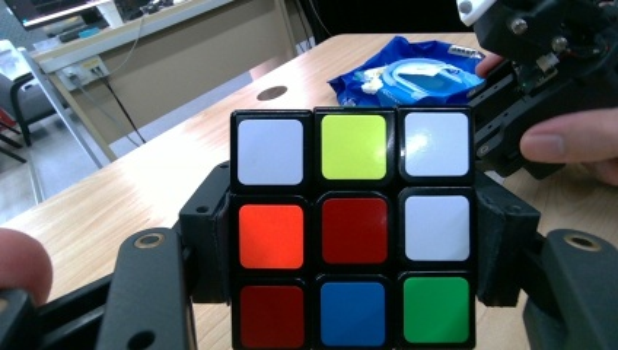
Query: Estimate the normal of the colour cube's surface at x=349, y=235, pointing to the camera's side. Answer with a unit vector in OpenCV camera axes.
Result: (-0.04, -0.04, -1.00)
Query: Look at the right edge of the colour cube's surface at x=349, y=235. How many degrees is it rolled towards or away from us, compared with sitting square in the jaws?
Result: towards by 2°
